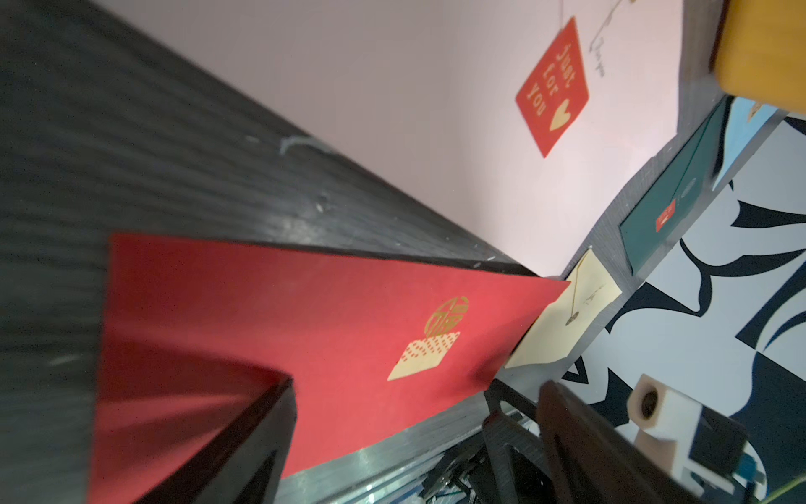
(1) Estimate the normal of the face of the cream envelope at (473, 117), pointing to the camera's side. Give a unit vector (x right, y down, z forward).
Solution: [0.52, 0.54, -0.67]
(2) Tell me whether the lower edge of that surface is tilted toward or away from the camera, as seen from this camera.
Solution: away from the camera
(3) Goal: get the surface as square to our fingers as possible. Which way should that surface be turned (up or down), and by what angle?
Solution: turn it 11 deg up
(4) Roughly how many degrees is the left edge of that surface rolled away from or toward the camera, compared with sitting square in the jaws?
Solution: 32 deg toward the camera
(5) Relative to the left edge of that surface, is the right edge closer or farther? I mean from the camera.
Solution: farther
